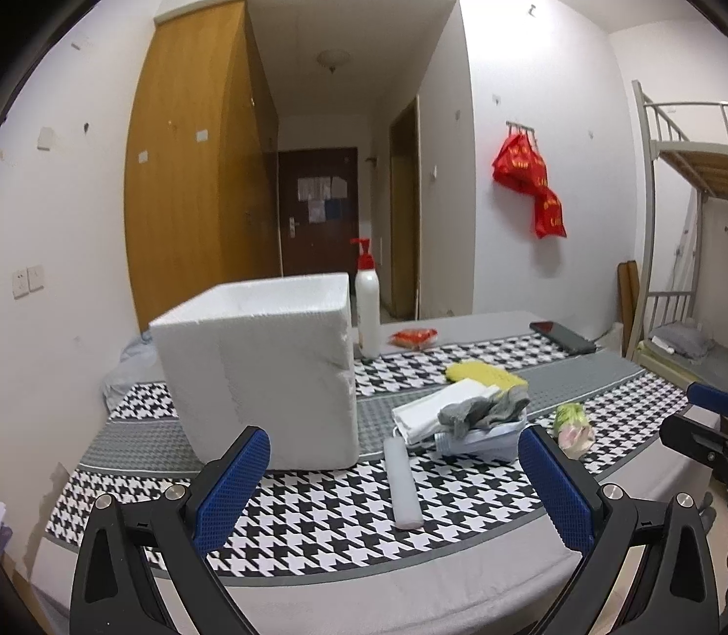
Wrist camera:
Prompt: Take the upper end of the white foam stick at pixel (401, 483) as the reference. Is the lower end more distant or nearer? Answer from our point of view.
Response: nearer

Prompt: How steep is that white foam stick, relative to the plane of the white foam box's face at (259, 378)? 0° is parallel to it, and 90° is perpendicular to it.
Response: 88°

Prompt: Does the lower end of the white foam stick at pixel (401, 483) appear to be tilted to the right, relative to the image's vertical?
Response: yes

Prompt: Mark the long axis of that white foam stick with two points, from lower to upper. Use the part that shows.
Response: (411, 529) and (391, 437)

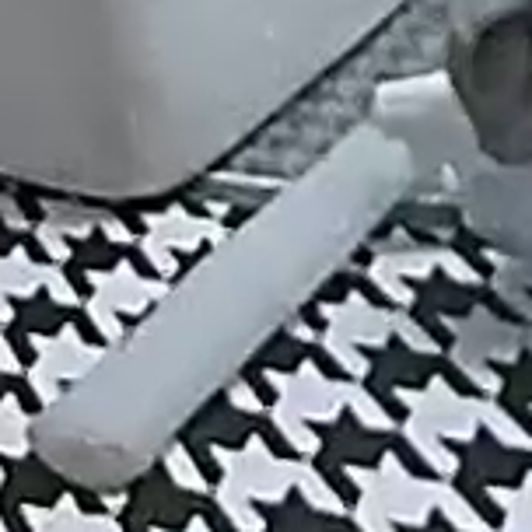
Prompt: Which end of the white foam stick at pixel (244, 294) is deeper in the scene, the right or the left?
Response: right

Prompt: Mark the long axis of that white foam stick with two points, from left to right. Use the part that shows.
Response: (55, 478) and (433, 107)

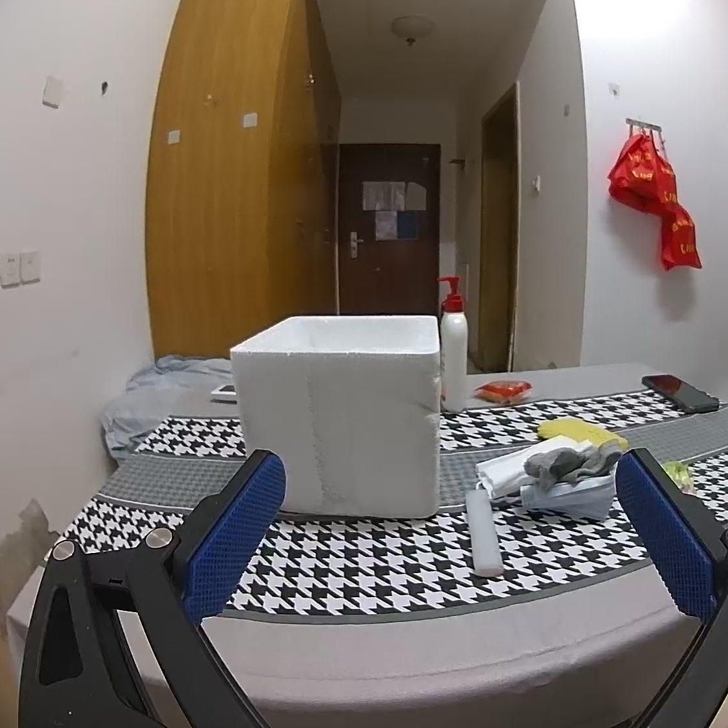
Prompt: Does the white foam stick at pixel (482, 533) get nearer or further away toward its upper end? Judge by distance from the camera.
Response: further away

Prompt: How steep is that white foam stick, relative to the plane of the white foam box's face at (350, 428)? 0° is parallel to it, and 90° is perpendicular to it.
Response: 88°

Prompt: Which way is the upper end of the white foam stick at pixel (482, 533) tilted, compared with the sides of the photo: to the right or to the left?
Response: left

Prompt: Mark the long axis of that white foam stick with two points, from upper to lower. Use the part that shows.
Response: (474, 489) and (490, 577)

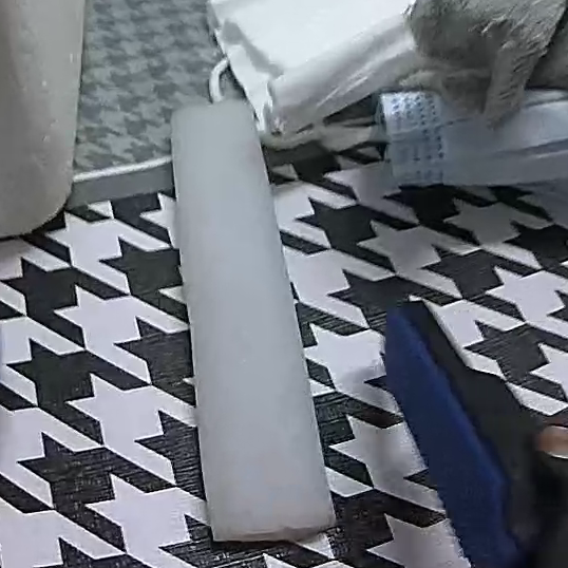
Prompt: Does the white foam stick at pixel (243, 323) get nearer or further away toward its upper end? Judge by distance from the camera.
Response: further away

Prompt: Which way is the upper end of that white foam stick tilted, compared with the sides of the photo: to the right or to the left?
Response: left

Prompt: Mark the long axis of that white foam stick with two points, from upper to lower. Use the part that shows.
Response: (208, 102) and (275, 542)

